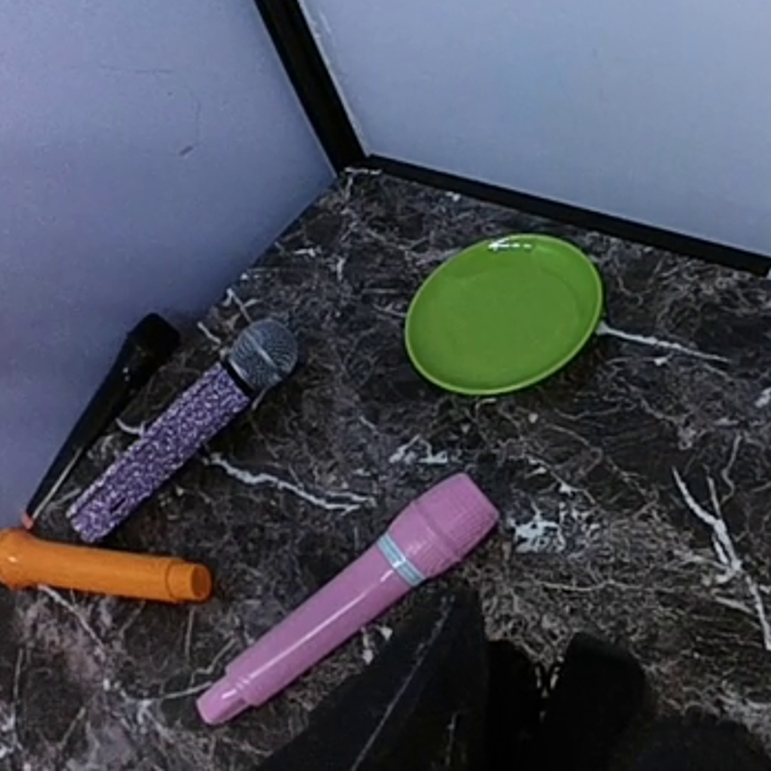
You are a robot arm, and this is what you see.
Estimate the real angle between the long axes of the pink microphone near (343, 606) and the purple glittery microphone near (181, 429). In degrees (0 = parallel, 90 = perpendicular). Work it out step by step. Ends: right (481, 492); left (201, 717)
Axis, left to right (right, down, forward): x=0.78, y=-0.62, z=-0.04
Other ends: right (288, 332); left (76, 531)
Other axis, left to right: x=0.74, y=-0.67, z=0.04
Result: 6 degrees
